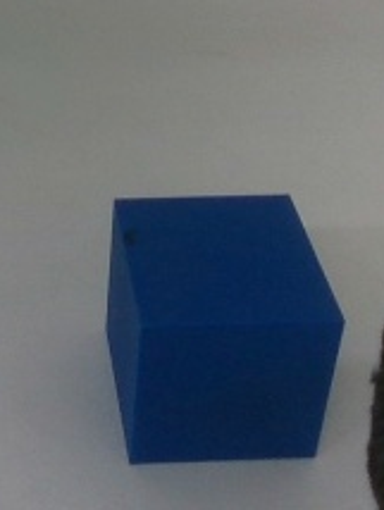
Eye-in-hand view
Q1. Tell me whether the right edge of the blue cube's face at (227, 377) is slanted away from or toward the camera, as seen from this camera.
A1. Away from the camera.

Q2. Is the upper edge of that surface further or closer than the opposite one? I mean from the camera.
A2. Closer.

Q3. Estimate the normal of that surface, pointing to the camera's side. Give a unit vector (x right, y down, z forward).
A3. x=0.18, y=0.66, z=-0.73

